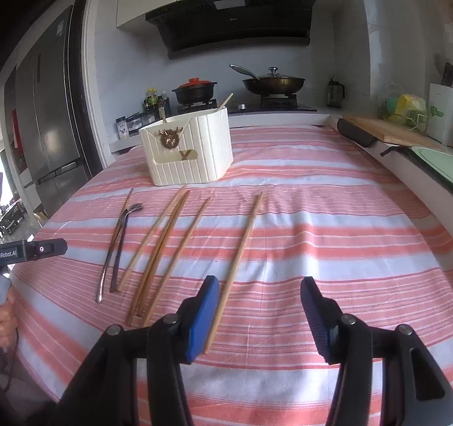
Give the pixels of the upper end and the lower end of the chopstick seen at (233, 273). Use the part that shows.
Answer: (262, 192) and (205, 353)
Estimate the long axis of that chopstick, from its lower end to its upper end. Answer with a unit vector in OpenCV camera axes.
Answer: [0.32, -0.59, 0.75]
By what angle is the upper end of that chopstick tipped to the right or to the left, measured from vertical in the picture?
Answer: Right by 19°
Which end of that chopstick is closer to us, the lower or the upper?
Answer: Lower
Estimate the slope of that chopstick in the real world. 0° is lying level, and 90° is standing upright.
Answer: 0°
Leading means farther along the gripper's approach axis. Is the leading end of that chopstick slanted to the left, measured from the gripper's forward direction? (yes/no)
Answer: No
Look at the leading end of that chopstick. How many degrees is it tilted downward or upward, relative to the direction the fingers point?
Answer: Up by 26°
